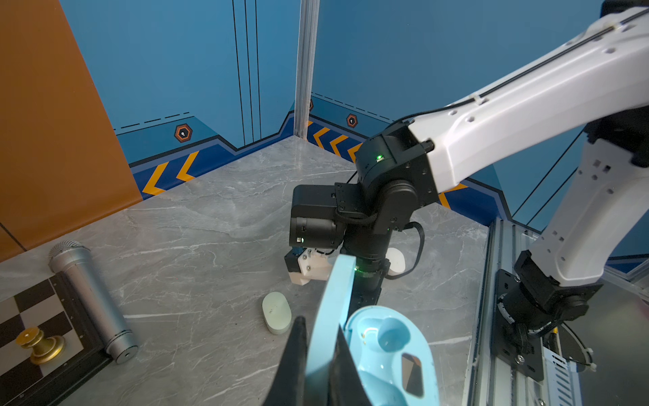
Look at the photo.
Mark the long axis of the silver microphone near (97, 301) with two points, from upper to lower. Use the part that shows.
(62, 241) and (130, 359)
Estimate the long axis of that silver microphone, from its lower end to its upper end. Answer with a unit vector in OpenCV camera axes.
x=-0.79, y=-0.52, z=0.34
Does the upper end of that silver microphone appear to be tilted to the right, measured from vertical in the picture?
No
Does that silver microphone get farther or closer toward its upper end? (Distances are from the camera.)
Farther
